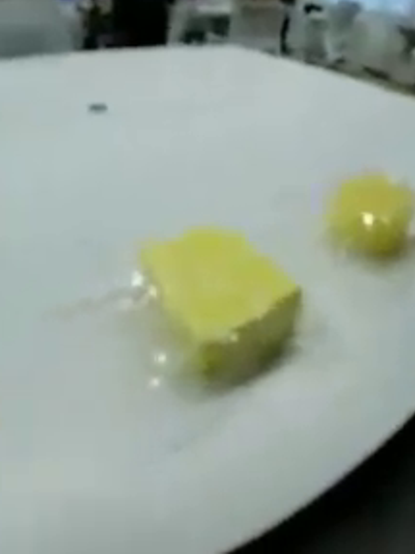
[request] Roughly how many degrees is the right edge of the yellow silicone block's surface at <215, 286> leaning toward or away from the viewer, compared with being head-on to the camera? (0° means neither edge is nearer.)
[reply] away from the viewer by 7 deg
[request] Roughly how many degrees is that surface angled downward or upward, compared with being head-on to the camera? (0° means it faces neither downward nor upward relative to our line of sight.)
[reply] upward by 46 deg
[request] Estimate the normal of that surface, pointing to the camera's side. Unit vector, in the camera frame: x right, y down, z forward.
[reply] x=0.07, y=-0.73, z=-0.68
